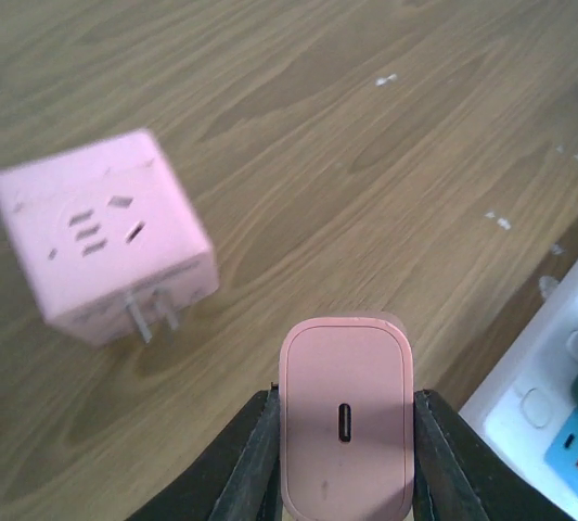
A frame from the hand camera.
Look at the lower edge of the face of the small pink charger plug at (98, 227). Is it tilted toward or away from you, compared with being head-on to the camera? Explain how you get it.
Normal (right, down, forward): [0.11, -0.34, -0.93]
Result: toward me

